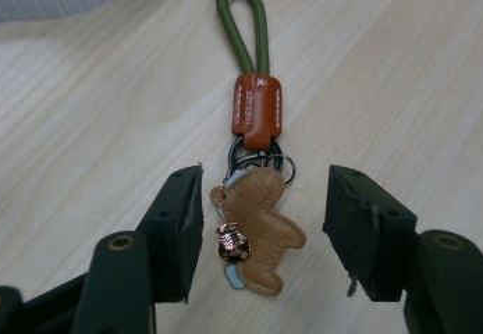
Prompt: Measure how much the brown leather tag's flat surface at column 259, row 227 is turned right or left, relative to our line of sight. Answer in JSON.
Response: {"direction": "left", "degrees": 11}

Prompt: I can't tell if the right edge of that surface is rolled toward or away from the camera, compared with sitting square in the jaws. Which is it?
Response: Toward

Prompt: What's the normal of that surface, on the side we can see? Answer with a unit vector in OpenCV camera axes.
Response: x=-0.25, y=-0.03, z=-0.97

